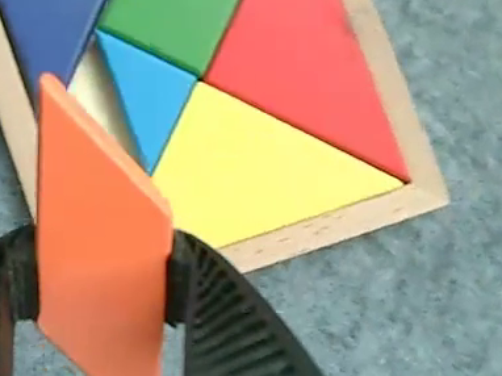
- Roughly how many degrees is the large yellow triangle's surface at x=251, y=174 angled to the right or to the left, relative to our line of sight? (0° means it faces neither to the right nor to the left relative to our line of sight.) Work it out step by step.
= Normal (right, down, forward): [0.22, 0.02, -0.97]
Result: 13° right.
